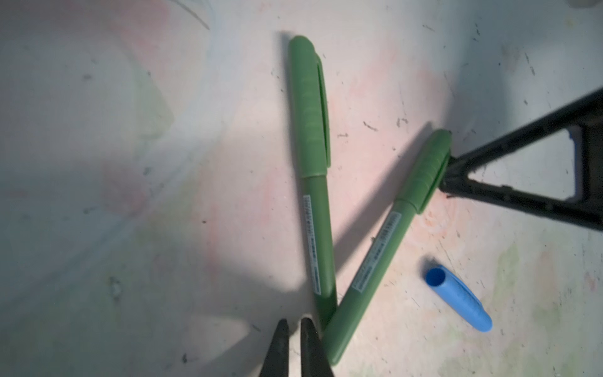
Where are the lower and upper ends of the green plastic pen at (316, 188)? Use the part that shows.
(327, 329) and (302, 35)
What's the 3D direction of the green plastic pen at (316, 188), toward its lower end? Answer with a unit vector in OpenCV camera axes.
[0.09, 0.99, -0.05]
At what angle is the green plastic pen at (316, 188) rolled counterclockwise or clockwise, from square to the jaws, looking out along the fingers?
6 degrees counterclockwise.
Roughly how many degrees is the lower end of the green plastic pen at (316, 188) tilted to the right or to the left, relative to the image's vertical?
5 degrees to the right.
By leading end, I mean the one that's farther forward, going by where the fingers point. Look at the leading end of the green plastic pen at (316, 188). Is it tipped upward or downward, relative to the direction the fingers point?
Upward.
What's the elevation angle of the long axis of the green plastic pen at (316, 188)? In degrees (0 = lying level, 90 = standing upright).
0 degrees.
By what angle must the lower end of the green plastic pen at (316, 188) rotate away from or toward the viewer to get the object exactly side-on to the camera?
Turn it 3 degrees away from the viewer.
